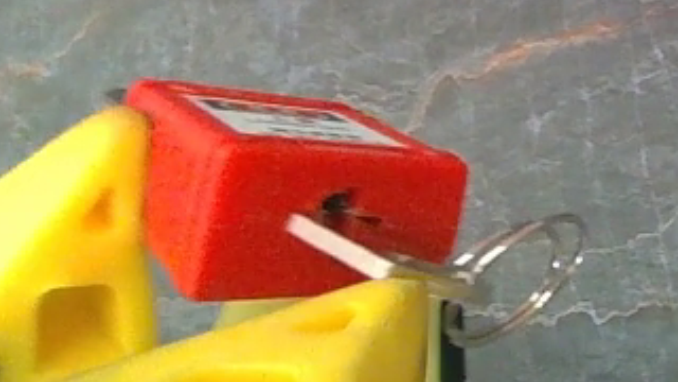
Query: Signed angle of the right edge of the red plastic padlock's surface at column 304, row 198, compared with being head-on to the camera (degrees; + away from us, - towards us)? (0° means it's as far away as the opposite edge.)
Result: 24
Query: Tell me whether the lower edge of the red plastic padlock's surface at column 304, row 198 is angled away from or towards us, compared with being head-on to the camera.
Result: away
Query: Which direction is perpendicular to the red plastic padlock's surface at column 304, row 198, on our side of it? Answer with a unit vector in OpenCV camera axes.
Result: [0.41, 0.35, -0.84]
